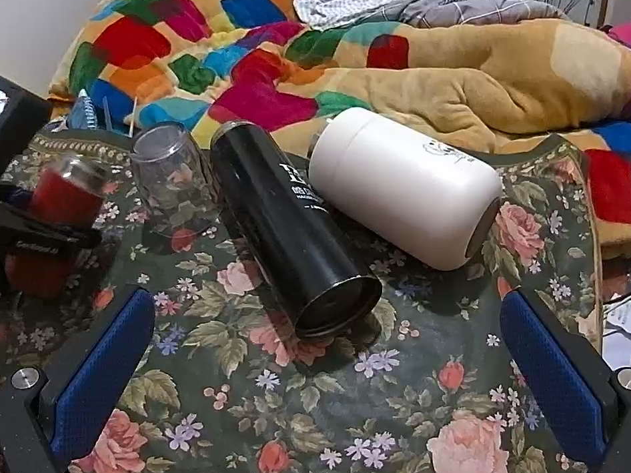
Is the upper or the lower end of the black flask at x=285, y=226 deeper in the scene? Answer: the upper end
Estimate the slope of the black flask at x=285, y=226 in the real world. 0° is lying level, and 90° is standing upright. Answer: 1°
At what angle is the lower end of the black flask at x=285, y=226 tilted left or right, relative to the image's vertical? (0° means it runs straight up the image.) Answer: right by 30°
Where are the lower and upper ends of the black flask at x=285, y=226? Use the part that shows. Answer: x=345, y=329 and x=228, y=122
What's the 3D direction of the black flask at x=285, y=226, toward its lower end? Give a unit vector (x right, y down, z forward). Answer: [0.43, 0.68, -0.59]
